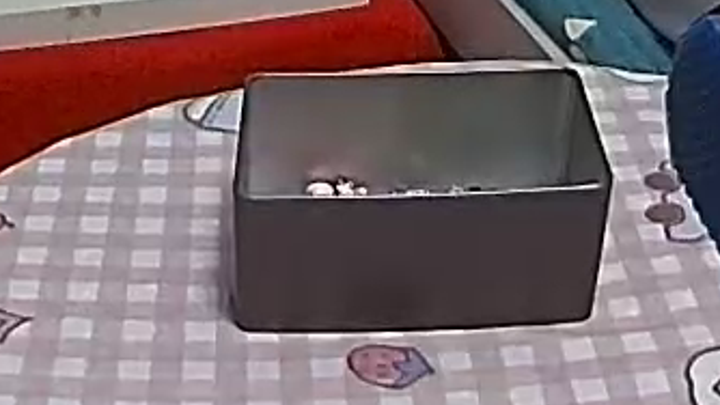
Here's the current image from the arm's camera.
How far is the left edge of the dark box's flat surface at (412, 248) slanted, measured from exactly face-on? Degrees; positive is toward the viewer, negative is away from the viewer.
5
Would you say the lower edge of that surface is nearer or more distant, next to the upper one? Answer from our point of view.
More distant
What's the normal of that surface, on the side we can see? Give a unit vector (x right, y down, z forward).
[0.03, 0.57, -0.82]
